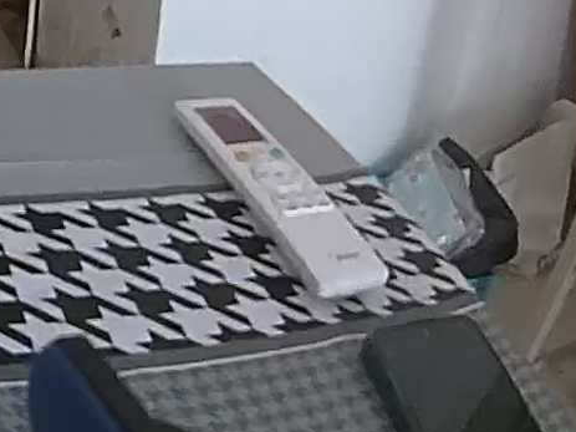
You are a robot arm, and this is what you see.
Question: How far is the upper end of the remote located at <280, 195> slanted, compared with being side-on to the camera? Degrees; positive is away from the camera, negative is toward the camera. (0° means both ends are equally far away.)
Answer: 43

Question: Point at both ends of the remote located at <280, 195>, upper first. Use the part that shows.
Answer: <186, 91> and <366, 305>

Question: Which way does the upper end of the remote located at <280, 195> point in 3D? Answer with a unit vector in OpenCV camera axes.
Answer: (-0.52, -0.56, 0.65)

